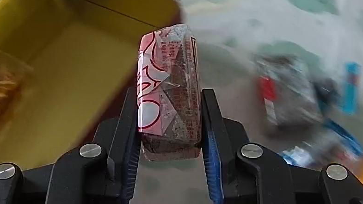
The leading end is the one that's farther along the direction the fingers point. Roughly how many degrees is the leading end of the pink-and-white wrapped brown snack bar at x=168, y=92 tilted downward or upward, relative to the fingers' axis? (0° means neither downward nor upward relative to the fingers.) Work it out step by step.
Ends: upper x=163, y=25; lower x=173, y=160
Axis, lower to upper (right, down, forward): [-0.09, -0.94, 0.34]
Fingers: [-0.04, -0.51, 0.86]
Result: 39 deg upward

